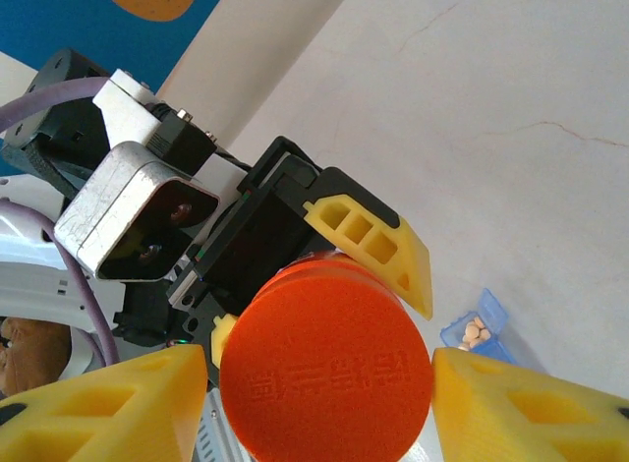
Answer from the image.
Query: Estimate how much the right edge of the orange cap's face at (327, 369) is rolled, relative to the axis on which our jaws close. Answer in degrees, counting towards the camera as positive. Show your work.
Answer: Normal (right, down, forward): [0.01, -0.06, -1.00]
Line between the fingertips: [1.00, 0.01, 0.00]
Result: -1
